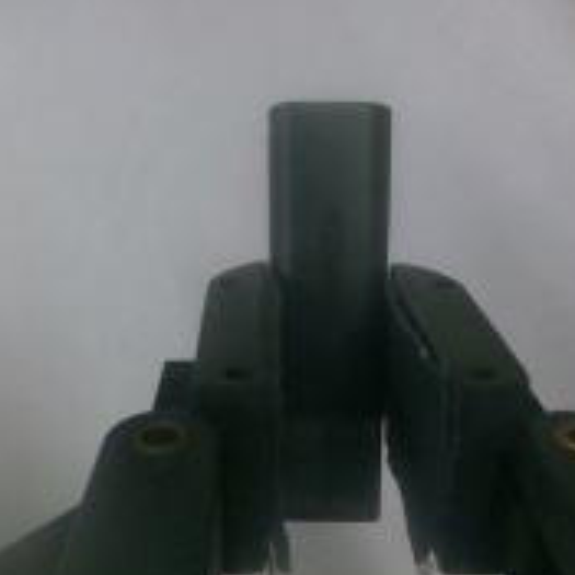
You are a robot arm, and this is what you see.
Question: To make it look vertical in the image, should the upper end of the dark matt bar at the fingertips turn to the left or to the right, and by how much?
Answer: Turn it left by 1°

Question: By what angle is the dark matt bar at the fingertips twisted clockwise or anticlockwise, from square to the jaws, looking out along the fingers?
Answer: Clockwise by 1°

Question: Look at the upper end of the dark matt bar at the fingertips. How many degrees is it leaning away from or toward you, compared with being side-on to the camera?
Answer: Away by 3°

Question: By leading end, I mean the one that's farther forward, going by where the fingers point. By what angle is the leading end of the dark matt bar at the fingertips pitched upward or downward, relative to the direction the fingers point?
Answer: Up by 67°

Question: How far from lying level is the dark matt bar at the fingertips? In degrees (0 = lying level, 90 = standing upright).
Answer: 20°

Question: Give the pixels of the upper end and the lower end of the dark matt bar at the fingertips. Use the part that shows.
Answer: (336, 102) and (332, 519)

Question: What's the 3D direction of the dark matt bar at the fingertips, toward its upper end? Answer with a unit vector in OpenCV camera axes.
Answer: (0.02, -1.00, 0.08)

